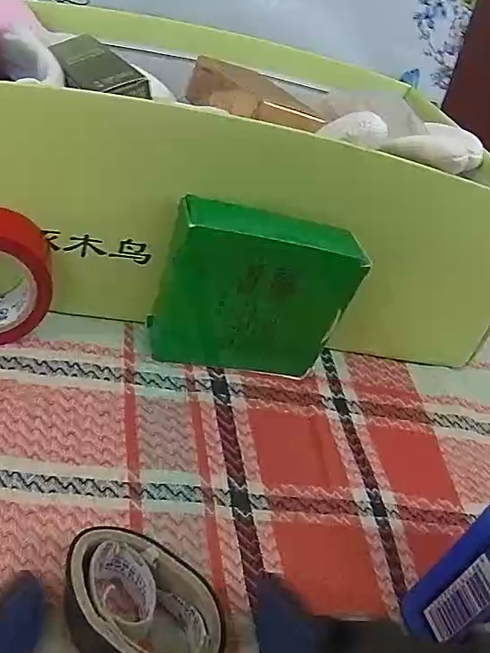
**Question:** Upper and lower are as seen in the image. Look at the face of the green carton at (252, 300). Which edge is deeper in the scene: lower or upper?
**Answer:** lower

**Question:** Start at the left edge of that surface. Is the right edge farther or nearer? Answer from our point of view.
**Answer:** farther

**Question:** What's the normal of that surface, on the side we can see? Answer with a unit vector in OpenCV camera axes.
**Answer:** [0.15, 0.65, -0.75]

